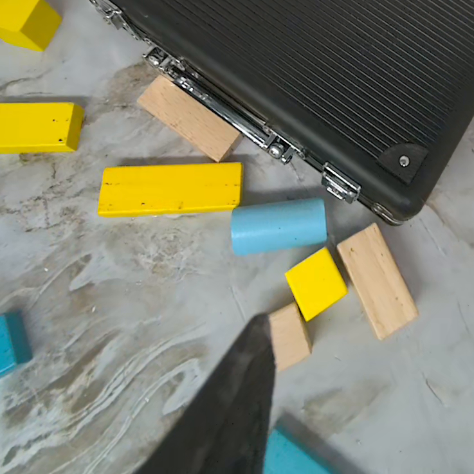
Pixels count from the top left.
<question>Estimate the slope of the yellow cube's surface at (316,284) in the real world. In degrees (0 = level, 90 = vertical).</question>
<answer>1°</answer>
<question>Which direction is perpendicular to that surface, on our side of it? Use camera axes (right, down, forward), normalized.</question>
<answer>(-0.18, -0.08, -0.98)</answer>
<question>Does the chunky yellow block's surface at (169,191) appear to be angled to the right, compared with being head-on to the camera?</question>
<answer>no</answer>
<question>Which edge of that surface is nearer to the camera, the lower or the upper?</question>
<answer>lower</answer>
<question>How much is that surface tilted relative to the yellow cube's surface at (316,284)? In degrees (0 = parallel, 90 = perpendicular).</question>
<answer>2°</answer>
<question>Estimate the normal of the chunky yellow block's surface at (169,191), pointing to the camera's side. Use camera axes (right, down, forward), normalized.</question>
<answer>(-0.17, -0.11, -0.98)</answer>
